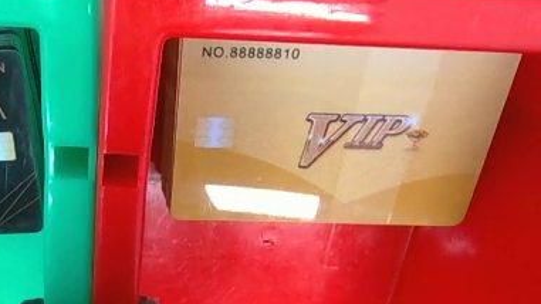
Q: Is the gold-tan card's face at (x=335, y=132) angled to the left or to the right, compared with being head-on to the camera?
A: Right
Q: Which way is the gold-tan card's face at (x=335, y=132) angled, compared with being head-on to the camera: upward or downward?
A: Down
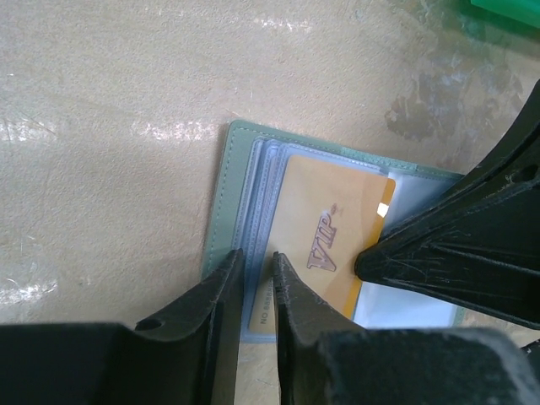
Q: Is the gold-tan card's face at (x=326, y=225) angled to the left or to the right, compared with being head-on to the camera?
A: Right
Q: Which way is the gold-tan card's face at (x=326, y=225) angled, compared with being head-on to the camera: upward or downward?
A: Down
